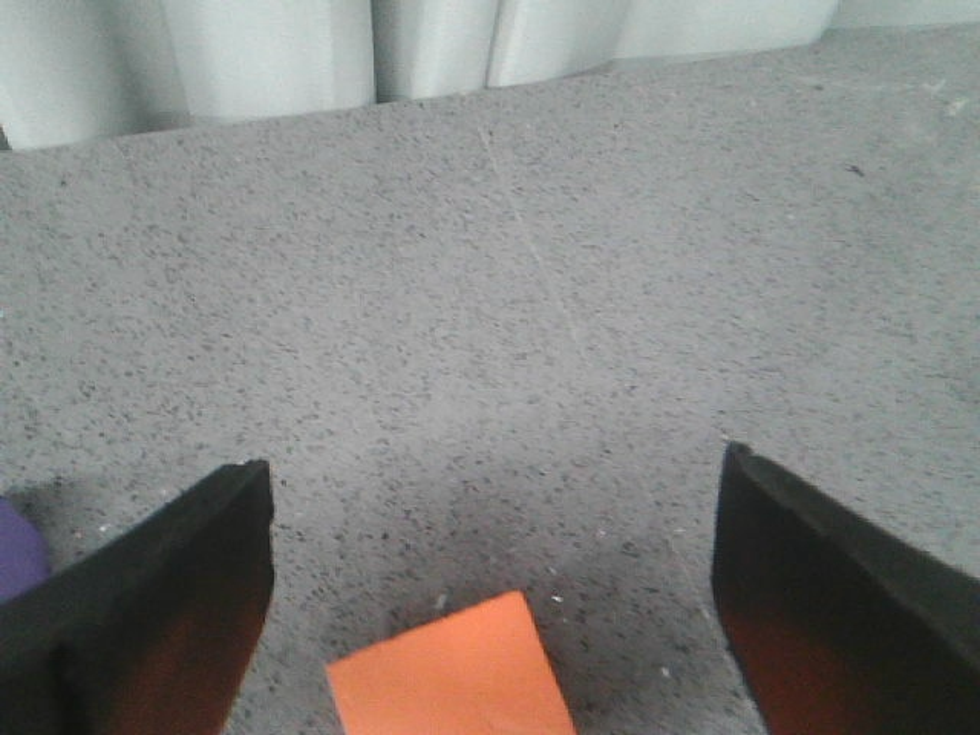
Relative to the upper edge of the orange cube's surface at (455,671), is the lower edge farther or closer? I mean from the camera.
closer

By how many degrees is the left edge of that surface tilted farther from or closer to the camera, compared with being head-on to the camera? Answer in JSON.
{"direction": "closer", "degrees": 4}

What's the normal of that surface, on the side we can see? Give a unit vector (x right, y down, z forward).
x=0.11, y=-0.54, z=-0.83

